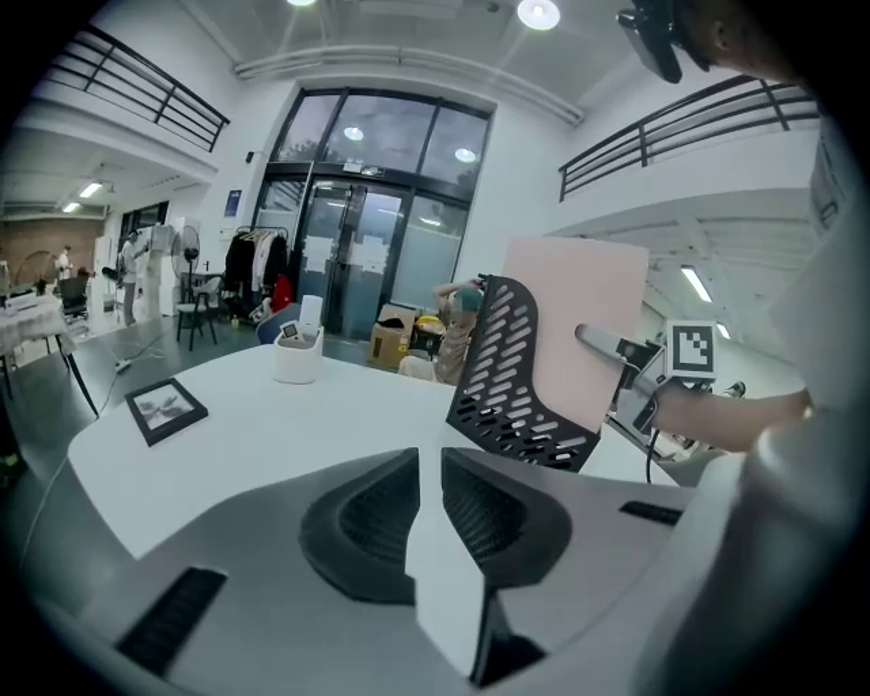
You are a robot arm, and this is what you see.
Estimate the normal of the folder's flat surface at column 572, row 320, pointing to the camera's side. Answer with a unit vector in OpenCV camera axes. [-0.67, -0.09, -0.74]
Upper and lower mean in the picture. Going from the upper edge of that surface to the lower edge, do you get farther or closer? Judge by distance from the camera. closer
